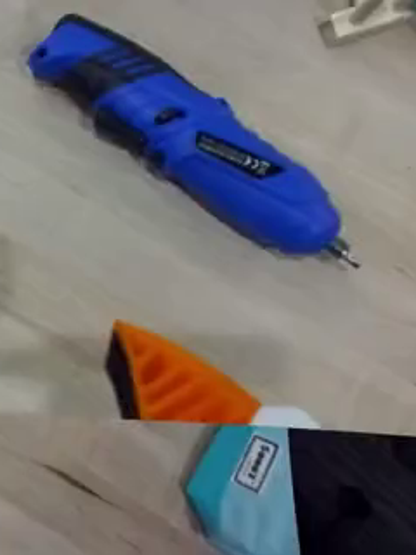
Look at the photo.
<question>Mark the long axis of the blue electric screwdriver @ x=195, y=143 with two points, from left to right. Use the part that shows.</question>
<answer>x=46, y=31 and x=357, y=266</answer>
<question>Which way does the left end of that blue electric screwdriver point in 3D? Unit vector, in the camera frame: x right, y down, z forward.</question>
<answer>(-0.75, -0.65, -0.12)</answer>
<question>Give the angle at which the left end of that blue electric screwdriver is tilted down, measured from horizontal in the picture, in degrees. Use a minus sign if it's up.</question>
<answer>-37</answer>
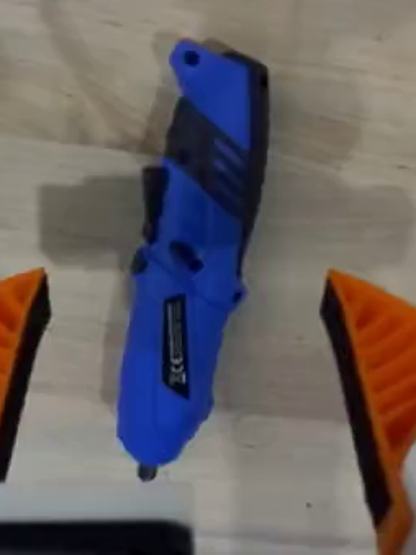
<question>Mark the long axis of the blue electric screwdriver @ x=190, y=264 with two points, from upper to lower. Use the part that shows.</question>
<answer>x=240, y=51 and x=140, y=479</answer>
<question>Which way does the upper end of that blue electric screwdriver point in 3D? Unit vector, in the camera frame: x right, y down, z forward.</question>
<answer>(0.23, -0.94, -0.26)</answer>
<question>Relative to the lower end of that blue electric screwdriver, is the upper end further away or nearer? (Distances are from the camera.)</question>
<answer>nearer</answer>
